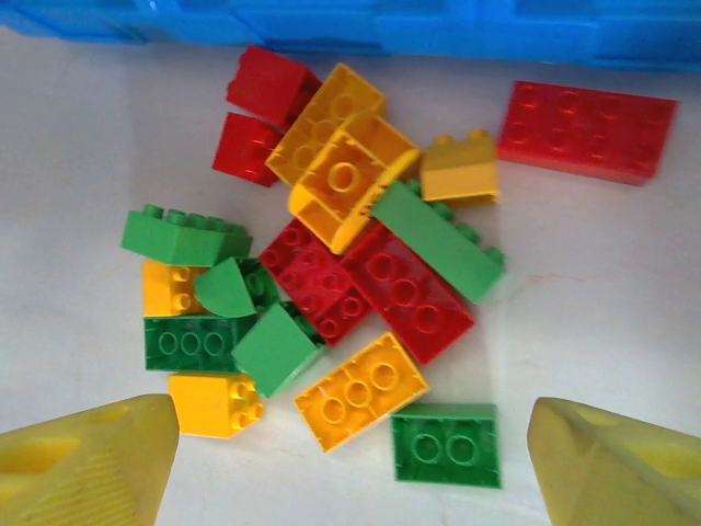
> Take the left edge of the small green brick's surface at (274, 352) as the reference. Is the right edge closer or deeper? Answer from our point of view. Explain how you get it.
Normal (right, down, forward): [-0.33, -0.01, -0.94]
Result: closer
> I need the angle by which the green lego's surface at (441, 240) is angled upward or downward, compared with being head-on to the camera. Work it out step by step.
Normal (right, down, forward): [-0.32, -0.02, -0.95]
Result: up by 4 degrees
